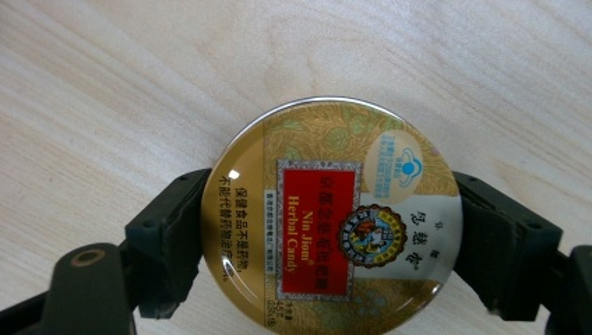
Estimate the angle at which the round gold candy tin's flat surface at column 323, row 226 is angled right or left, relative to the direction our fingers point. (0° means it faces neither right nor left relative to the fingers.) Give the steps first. Normal (right, down, forward): [-0.02, 0.20, -0.98]
Fingers: [-0.01, -0.30, 0.96]
Result: Left by 2°
